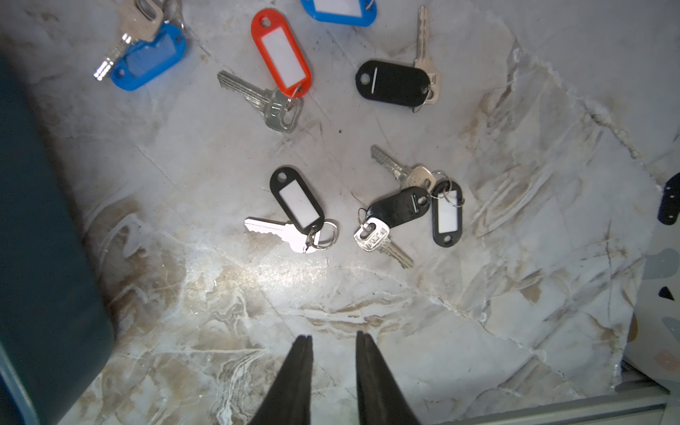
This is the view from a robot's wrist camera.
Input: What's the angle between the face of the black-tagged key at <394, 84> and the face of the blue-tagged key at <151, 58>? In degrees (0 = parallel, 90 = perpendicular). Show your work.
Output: Normal (right, down, forward): x=0.02, y=0.22, z=-0.98
Other normal: x=0.01, y=0.11, z=-0.99
Result: 6°.
